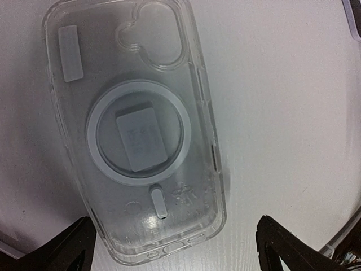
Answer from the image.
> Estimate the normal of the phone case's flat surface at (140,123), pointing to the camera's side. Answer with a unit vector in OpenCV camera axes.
[0.34, 0.14, -0.93]
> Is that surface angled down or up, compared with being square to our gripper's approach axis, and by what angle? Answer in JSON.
{"direction": "up", "degrees": 18}
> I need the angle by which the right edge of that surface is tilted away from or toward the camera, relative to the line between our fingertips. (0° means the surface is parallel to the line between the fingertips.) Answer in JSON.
{"direction": "away", "degrees": 19}
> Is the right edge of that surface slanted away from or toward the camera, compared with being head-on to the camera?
away
